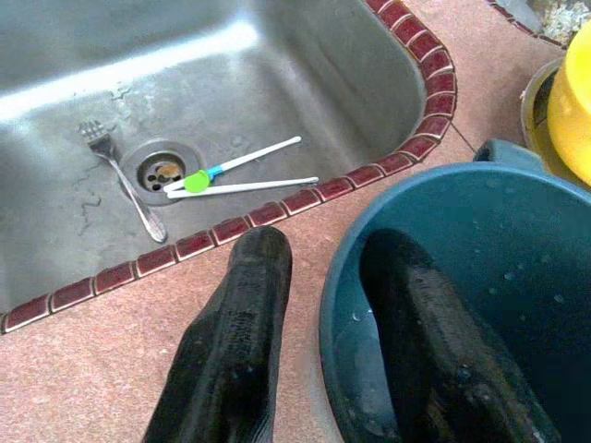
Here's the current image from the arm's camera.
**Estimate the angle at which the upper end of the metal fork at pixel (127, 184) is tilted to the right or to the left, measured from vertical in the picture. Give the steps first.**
Ends: upper (86, 120); lower (163, 241)
Result: 32° to the left

